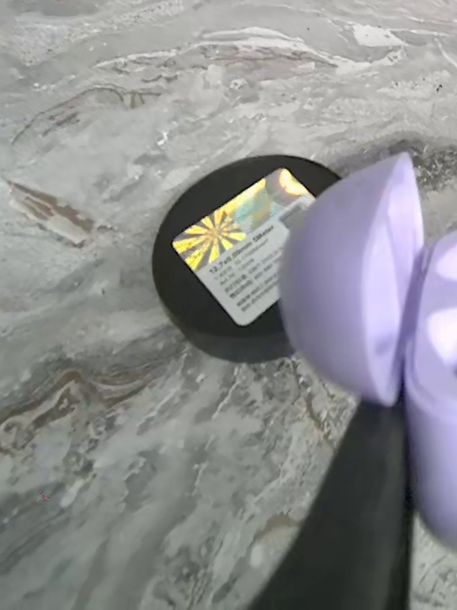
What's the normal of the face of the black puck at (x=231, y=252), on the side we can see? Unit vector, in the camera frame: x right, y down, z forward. (-0.12, -0.50, -0.86)
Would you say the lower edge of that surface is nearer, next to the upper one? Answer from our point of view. Yes.
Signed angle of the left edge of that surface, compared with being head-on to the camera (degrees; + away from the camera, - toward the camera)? 8
